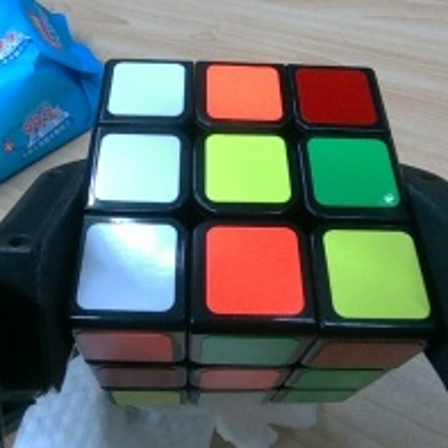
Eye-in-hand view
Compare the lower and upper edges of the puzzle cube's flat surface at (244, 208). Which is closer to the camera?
lower
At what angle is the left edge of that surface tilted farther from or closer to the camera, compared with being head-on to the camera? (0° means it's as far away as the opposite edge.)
closer by 8°
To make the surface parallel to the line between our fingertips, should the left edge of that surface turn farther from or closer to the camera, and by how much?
0°
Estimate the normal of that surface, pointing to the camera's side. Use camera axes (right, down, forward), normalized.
[0.08, -0.45, -0.89]
